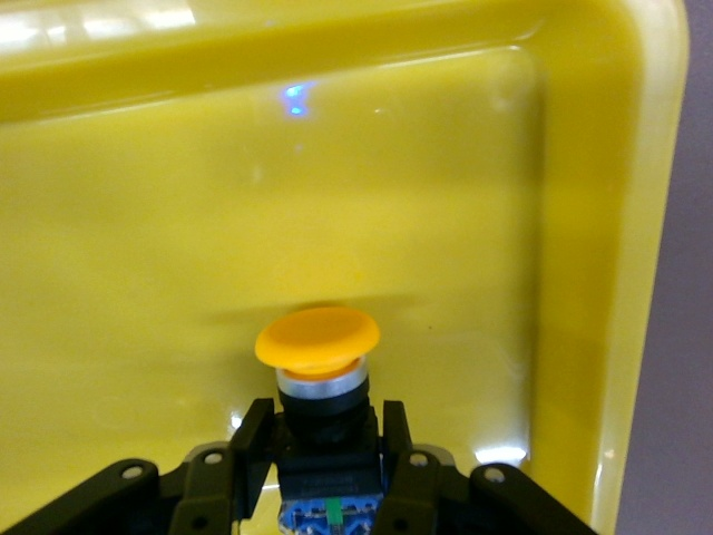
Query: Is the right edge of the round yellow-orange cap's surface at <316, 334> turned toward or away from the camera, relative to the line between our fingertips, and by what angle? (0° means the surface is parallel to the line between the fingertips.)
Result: Toward by 5 deg
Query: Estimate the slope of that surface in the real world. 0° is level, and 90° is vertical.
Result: 88 deg
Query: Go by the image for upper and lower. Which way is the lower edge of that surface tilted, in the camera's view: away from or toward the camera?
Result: Toward
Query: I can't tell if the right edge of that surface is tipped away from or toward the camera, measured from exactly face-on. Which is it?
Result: Toward
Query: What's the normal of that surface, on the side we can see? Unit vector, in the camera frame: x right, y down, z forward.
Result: [-0.10, -0.93, -0.37]
